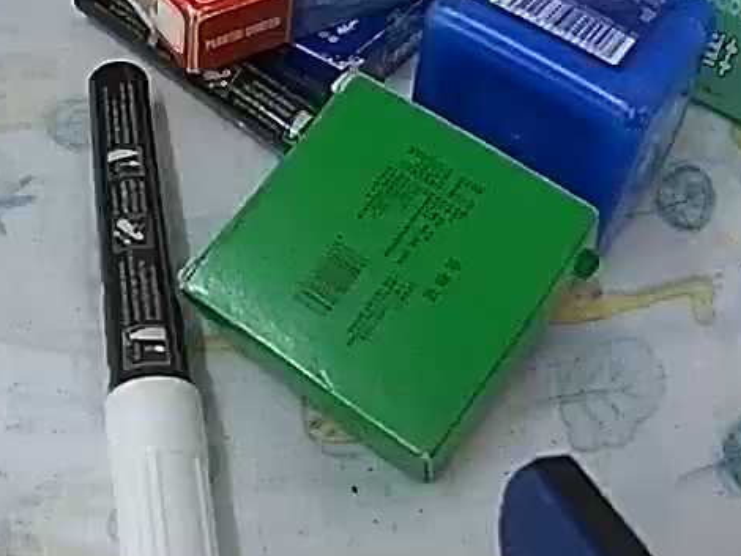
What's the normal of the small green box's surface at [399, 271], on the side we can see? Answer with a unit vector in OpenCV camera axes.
x=-0.04, y=-0.39, z=-0.92
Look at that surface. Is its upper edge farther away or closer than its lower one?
Farther away.
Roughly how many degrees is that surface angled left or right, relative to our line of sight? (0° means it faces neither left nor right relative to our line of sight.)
1 deg left.
